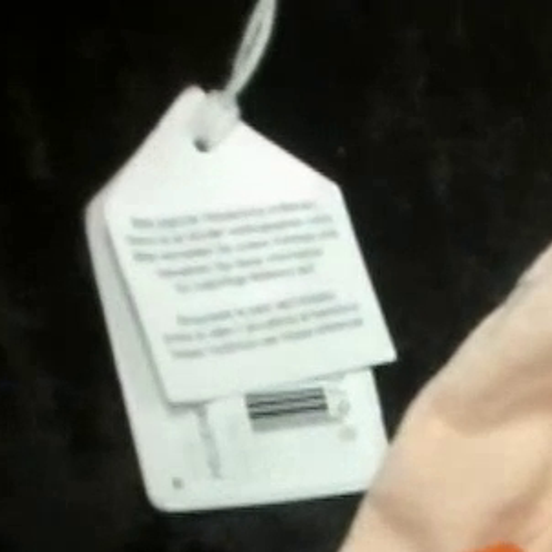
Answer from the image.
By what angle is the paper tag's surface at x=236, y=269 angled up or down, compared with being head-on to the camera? Up by 23 deg
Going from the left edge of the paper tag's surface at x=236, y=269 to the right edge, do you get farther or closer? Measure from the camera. Farther
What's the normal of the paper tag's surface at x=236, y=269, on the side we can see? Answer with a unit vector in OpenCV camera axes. (0.25, -0.37, -0.89)
